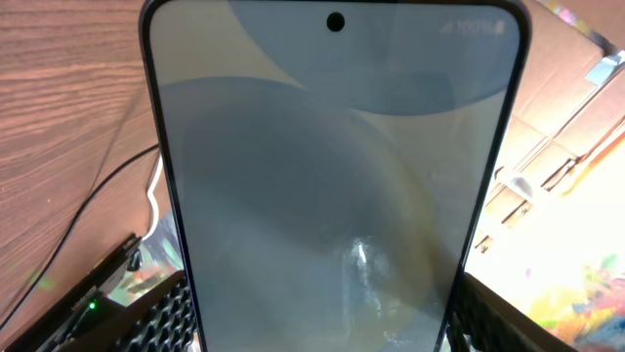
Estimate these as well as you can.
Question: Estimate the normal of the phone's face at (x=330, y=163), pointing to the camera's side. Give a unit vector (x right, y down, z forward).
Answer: [-0.02, 0.42, -0.91]

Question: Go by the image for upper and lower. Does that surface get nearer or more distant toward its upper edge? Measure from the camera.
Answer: Nearer

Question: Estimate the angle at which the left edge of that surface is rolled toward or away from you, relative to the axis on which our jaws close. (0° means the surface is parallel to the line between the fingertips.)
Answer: 1° away

